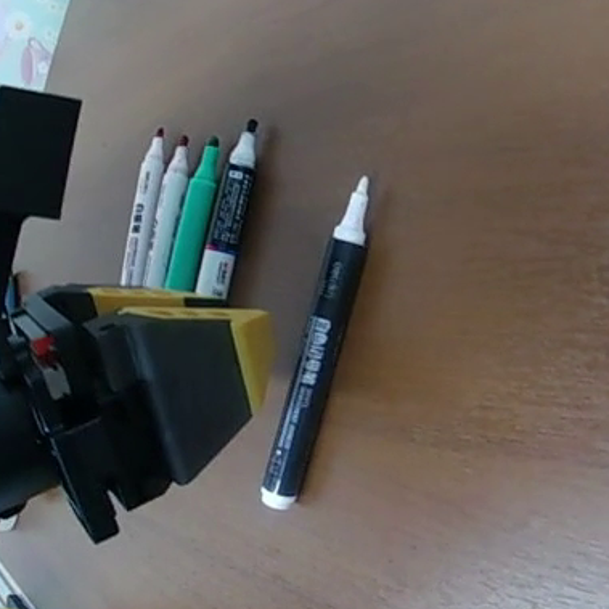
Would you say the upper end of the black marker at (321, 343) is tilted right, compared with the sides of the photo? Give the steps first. Ends: upper (366, 177); lower (276, 509)
Result: yes
